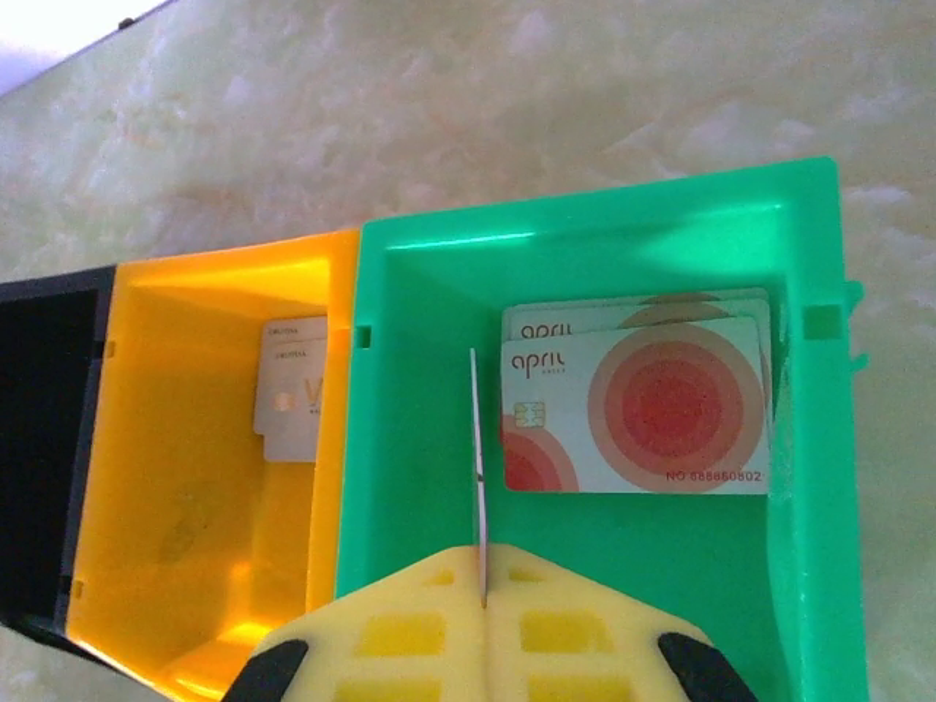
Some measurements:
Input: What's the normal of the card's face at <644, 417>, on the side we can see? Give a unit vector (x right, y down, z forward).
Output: [-0.44, -0.11, -0.89]
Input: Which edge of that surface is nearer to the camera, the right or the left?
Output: the right edge
